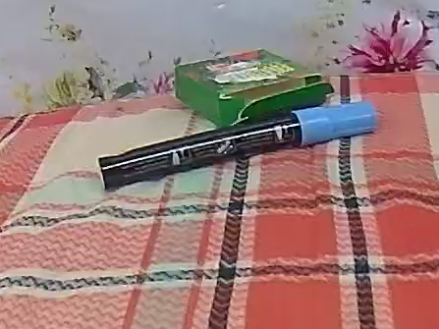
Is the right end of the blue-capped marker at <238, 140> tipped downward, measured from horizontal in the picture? Nope.
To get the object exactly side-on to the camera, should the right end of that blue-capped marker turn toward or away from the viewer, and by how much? Turn it toward the viewer by 13°.
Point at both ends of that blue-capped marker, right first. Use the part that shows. <376, 114> and <101, 174>
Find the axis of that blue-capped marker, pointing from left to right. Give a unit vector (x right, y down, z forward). (0.96, -0.22, 0.19)
